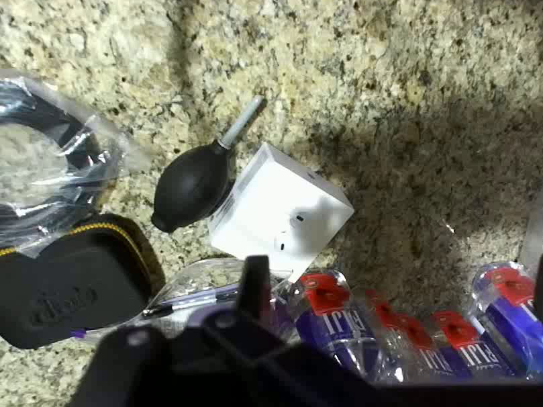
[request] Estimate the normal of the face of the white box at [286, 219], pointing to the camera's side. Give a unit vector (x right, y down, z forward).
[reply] (0.19, 0.50, -0.85)
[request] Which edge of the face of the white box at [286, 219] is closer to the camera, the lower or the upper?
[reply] the upper edge
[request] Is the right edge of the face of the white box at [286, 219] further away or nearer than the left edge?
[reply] further away
